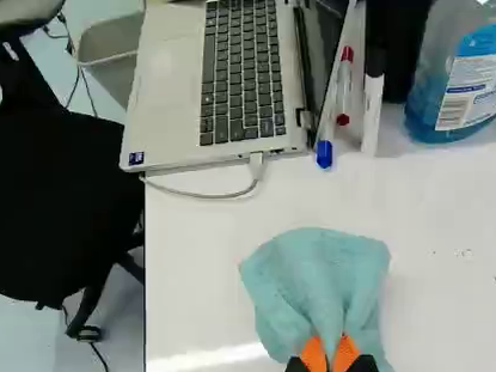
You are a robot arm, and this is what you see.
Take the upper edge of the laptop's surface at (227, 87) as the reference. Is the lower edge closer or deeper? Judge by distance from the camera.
Closer.
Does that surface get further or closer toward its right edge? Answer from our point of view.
Closer.
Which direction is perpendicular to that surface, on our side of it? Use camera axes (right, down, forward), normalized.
x=-0.28, y=-0.61, z=-0.74
